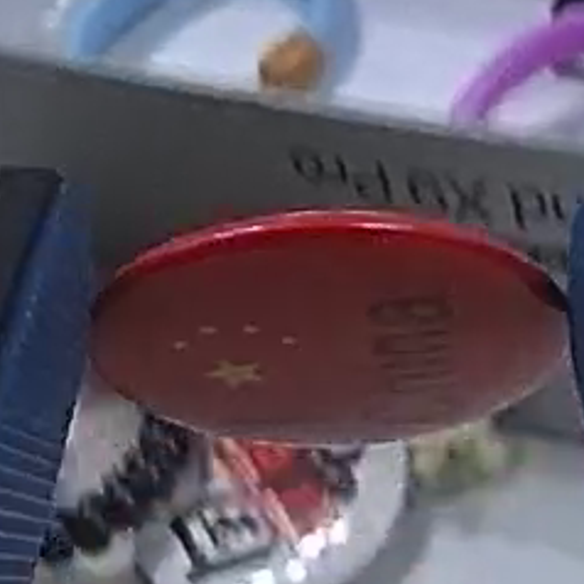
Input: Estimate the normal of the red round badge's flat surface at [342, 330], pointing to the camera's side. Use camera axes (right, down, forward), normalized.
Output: x=-0.04, y=0.68, z=-0.73
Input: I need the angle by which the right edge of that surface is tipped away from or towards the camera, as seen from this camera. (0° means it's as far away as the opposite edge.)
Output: towards by 1 degree
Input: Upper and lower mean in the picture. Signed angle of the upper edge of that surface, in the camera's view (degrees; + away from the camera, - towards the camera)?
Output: -45
